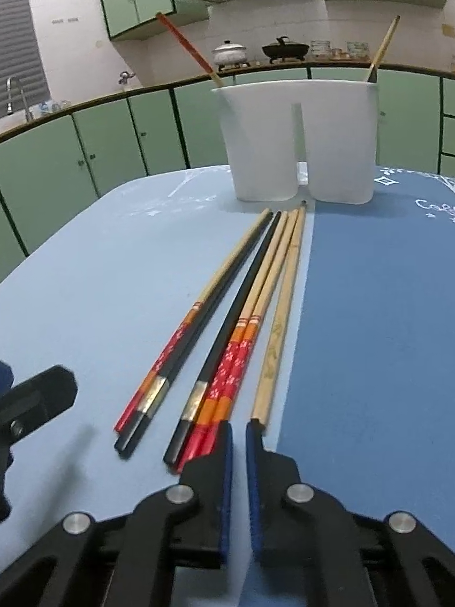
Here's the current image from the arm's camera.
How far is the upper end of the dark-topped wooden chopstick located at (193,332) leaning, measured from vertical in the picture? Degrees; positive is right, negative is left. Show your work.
Ends: upper (272,212); lower (119,456)
Result: 32
